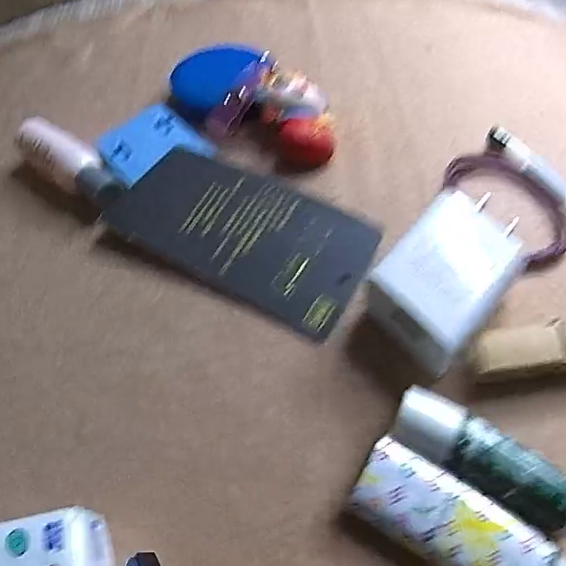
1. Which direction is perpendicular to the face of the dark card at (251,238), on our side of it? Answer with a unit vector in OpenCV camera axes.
x=-0.05, y=-0.46, z=-0.89
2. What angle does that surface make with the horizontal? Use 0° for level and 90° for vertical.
4°
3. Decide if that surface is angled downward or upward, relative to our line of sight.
Upward
